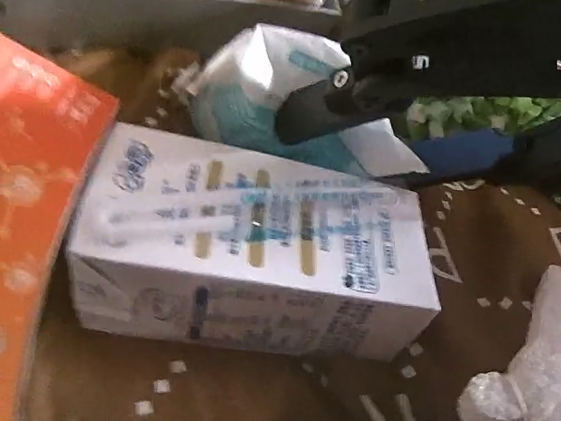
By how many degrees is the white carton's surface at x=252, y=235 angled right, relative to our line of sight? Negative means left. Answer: 16
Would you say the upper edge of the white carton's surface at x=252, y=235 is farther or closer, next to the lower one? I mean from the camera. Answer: Farther.
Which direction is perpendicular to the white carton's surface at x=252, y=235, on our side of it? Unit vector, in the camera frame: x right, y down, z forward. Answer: (0.27, -0.64, -0.72)
